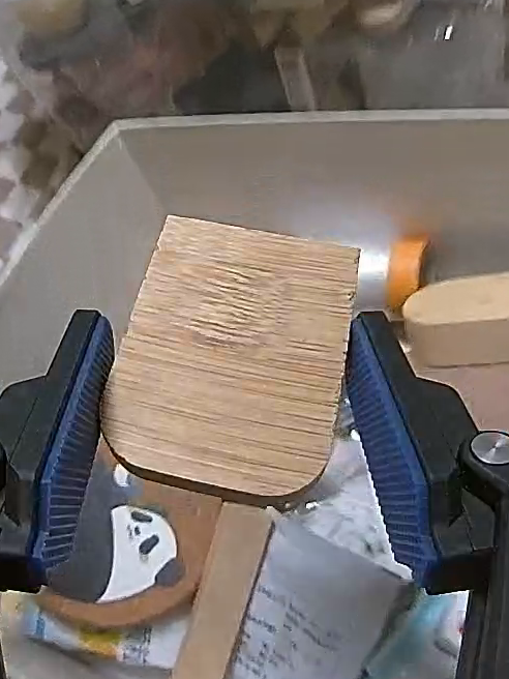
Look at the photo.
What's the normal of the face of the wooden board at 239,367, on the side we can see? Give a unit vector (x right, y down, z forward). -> [0.05, -0.44, -0.89]
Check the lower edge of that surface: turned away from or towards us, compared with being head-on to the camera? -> Towards us.
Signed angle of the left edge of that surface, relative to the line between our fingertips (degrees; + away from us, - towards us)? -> -1
